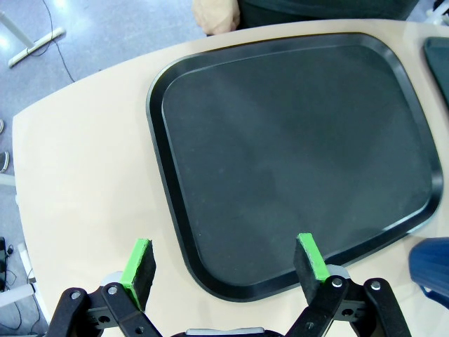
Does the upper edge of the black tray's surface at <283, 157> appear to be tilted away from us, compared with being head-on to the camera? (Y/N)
Y
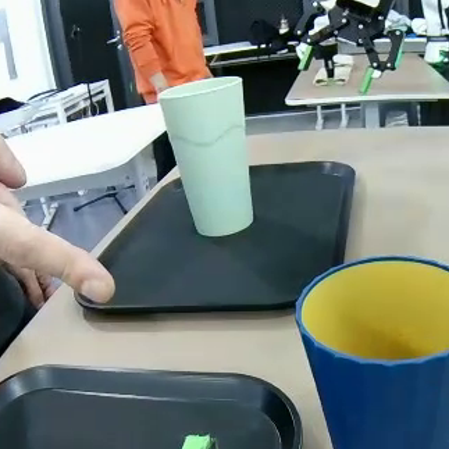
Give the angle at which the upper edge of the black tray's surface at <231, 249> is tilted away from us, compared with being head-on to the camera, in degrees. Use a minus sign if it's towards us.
63
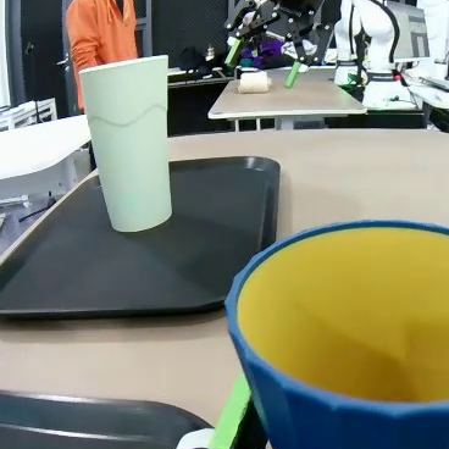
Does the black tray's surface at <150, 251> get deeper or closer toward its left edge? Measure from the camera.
Deeper
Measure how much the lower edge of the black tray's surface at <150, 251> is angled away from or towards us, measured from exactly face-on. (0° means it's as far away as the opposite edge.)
64° towards
